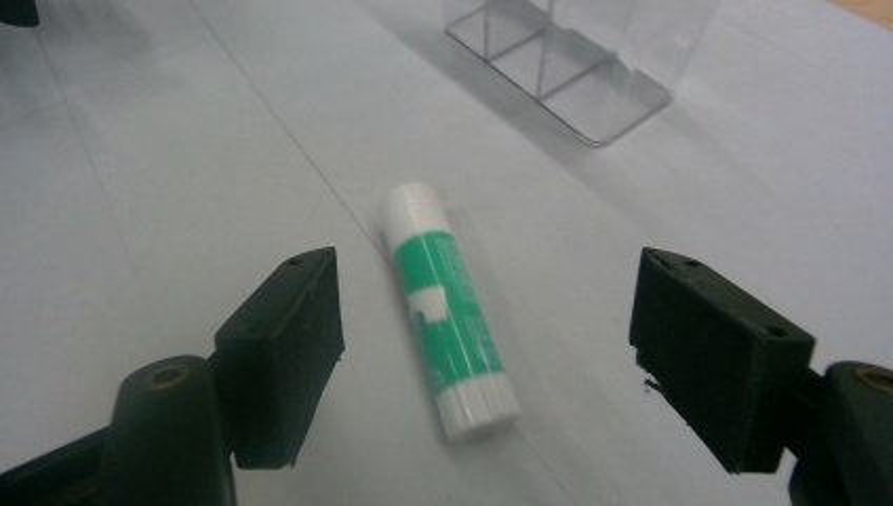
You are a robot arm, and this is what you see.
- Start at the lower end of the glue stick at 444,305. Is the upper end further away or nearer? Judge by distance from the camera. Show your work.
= Ends: upper 403,185; lower 487,432
Axis, lower to upper (right, down, forward): x=-0.30, y=-0.82, z=0.48
Result: Further away.
